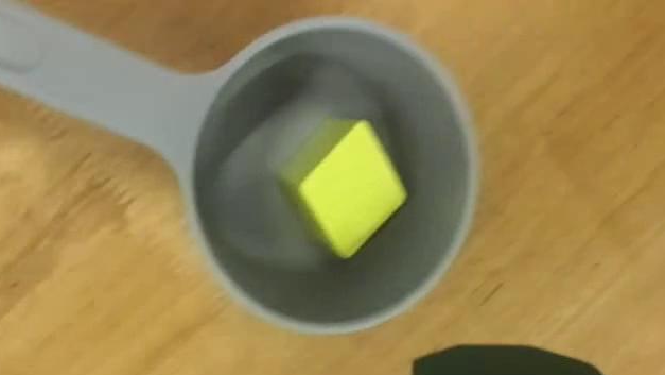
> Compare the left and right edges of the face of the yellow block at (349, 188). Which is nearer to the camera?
the left edge
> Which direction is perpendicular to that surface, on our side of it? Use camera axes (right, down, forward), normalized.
x=0.26, y=0.13, z=-0.96
